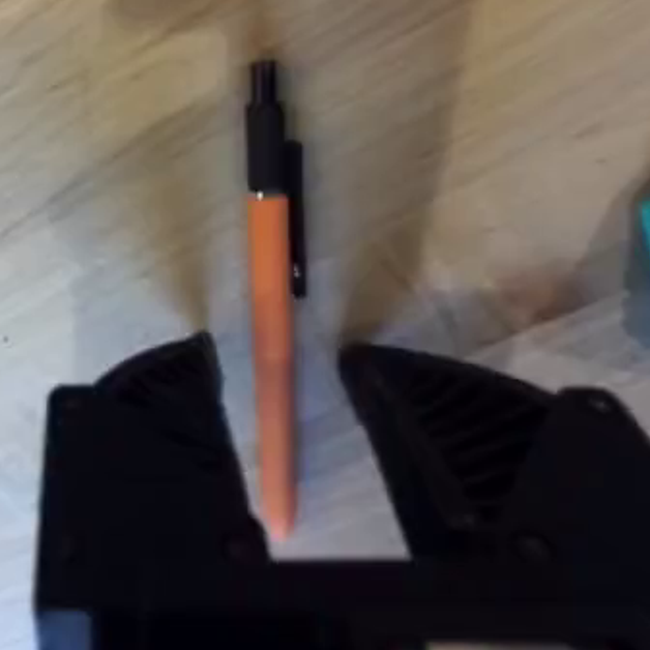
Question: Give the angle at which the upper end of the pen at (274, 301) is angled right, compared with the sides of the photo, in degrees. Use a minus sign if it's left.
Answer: -1

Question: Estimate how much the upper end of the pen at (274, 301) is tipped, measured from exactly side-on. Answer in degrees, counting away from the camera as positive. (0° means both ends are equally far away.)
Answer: -24

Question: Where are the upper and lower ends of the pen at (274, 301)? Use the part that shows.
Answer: (271, 60) and (277, 538)

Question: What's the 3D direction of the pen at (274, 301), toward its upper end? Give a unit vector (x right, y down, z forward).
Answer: x=0.02, y=-0.92, z=-0.40

